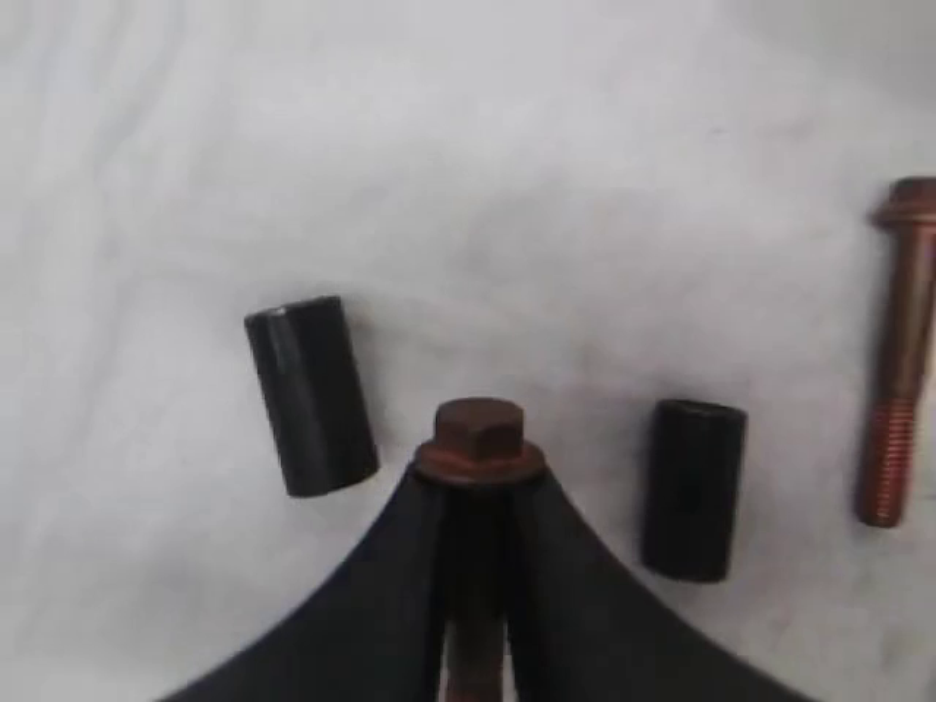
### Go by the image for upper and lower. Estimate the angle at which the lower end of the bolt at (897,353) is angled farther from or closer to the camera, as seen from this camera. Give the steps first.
Ends: lower (884,528); upper (911,177)
Axis, upper to lower (right, down, forward): (-0.01, 0.99, 0.15)
Result: Farther by 7°.

